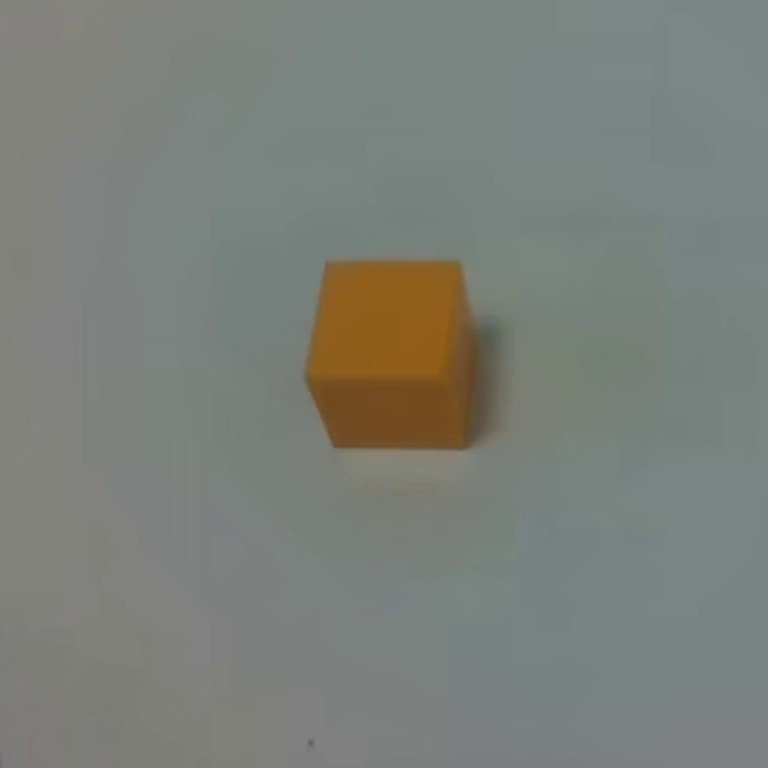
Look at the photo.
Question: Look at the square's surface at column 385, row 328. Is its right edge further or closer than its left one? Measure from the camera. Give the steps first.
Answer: Normal (right, down, forward): x=-0.16, y=-0.53, z=-0.83
Result: Closer

